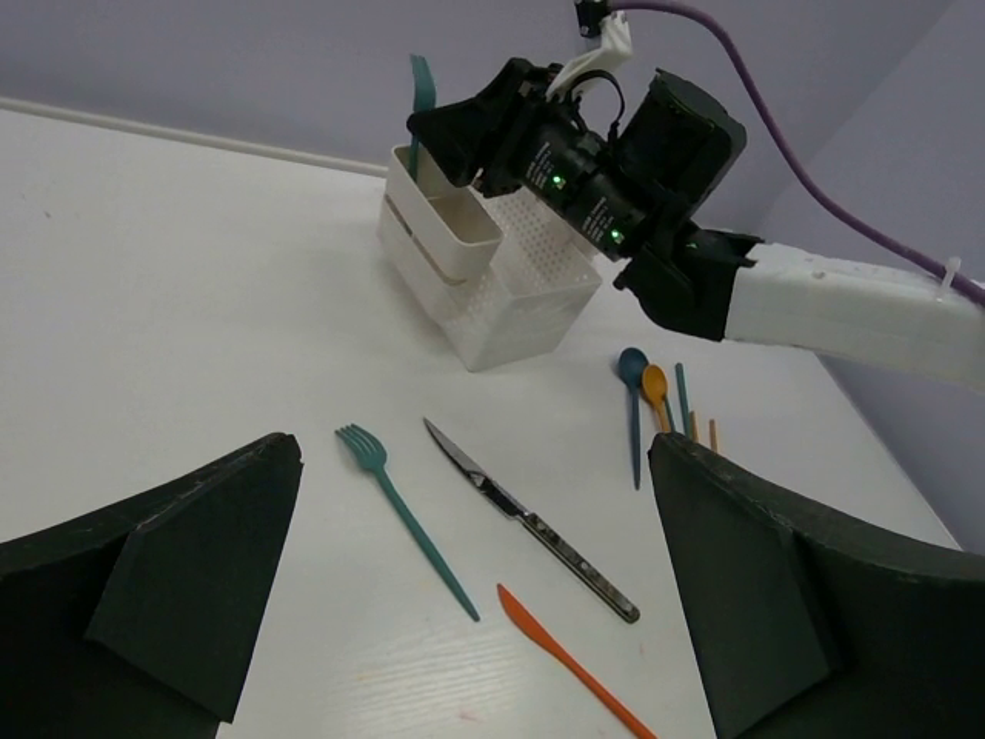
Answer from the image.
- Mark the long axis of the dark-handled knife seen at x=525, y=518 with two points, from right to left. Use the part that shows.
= x=638, y=618 and x=420, y=425
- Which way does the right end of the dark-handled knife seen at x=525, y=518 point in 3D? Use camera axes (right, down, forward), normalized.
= (0.75, 0.64, -0.18)
